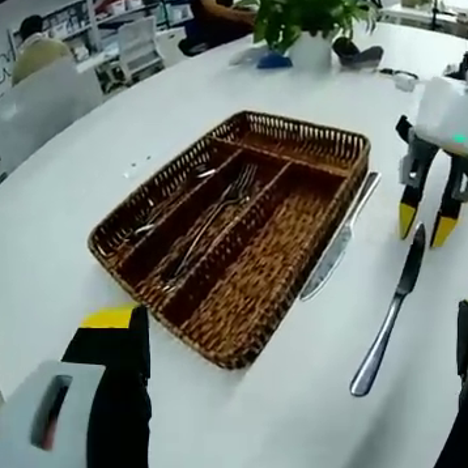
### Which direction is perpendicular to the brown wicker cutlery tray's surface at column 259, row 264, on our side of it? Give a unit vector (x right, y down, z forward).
[-0.20, -0.61, -0.77]

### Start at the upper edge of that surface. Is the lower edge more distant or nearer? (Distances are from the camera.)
nearer

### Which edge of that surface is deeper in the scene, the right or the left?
left

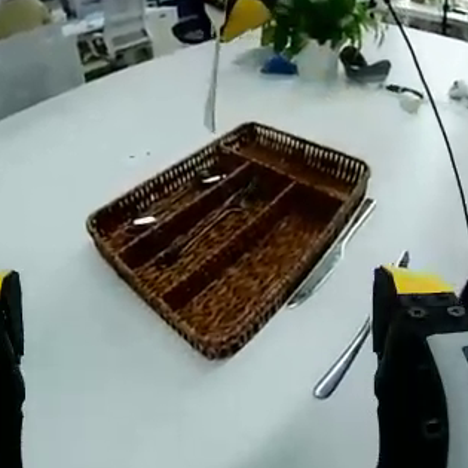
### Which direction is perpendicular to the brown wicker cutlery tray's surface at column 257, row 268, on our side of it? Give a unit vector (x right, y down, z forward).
[-0.02, -0.66, -0.75]

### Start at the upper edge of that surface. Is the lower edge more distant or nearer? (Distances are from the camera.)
nearer

